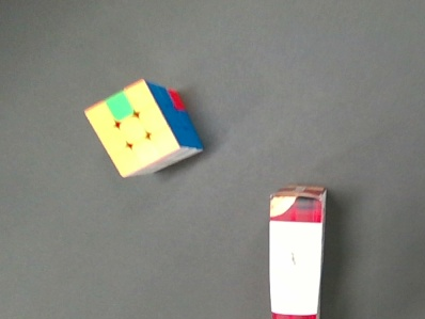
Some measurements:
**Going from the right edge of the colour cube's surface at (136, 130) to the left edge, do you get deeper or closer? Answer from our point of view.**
deeper

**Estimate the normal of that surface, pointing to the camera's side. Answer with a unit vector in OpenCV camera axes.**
[-0.29, 0.00, -0.96]

